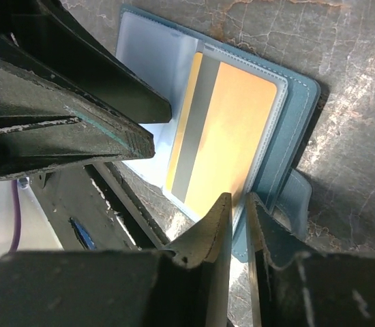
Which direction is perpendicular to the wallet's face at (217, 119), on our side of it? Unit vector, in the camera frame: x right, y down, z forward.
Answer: (-0.74, 0.13, -0.67)
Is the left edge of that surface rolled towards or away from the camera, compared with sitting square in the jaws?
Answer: away from the camera
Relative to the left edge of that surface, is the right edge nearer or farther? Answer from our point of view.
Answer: nearer
